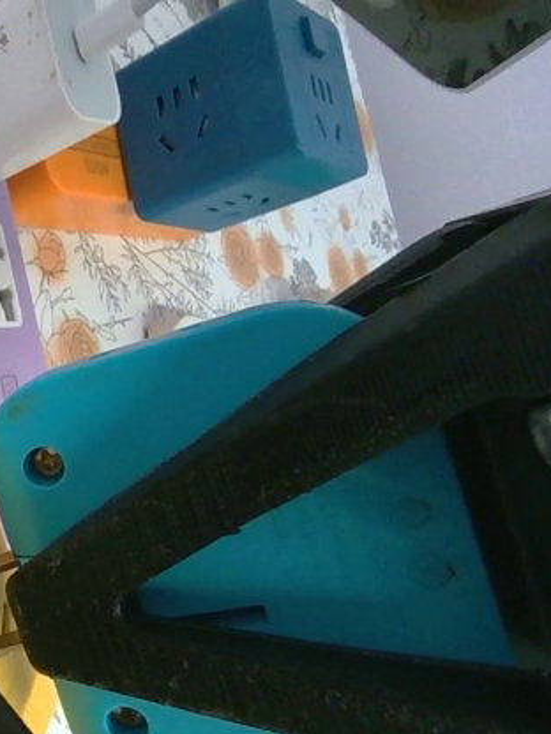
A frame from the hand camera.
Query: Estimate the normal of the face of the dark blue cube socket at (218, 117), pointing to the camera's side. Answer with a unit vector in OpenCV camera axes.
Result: x=-0.40, y=0.04, z=-0.92
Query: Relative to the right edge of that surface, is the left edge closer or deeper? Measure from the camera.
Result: deeper
